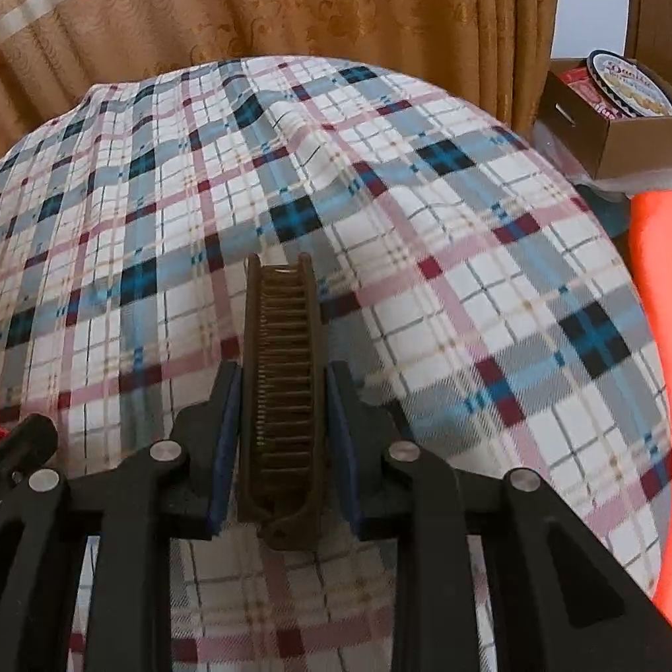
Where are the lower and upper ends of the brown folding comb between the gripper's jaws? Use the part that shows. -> <278, 551> and <286, 256>
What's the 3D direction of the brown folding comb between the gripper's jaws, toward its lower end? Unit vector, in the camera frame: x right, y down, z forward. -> (0.05, 0.86, -0.51)
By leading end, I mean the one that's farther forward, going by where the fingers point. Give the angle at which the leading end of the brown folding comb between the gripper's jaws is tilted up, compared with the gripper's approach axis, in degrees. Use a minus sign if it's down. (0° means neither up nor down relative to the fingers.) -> 35
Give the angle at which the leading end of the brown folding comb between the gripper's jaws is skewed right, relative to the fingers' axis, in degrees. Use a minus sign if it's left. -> 2
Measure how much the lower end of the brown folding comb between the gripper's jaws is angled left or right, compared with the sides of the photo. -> left by 1 deg
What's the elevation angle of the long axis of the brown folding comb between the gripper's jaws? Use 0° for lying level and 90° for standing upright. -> 2 deg
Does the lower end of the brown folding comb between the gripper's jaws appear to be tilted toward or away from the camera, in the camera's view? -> toward
